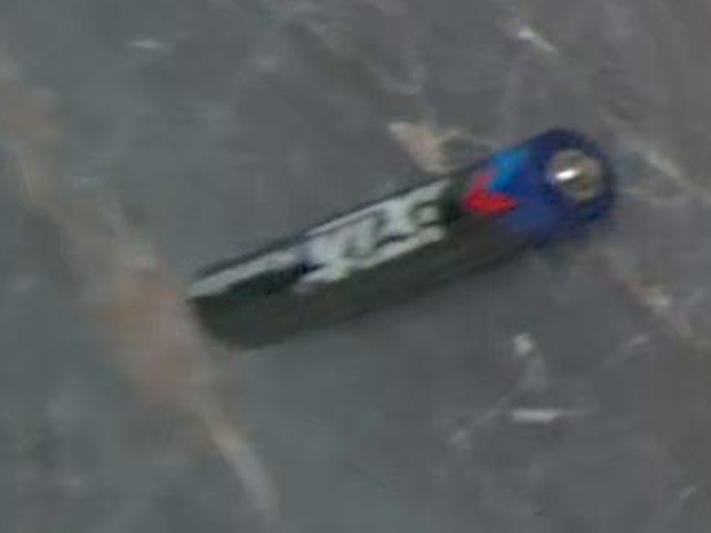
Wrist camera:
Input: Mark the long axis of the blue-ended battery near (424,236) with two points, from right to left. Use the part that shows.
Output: (609,164) and (202,323)
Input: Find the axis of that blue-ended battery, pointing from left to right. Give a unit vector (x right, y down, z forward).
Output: x=0.64, y=-0.30, z=-0.71
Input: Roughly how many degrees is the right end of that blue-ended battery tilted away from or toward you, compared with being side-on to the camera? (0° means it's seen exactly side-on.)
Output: Toward by 44 degrees
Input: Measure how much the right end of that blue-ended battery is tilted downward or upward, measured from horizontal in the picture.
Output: Up by 21 degrees
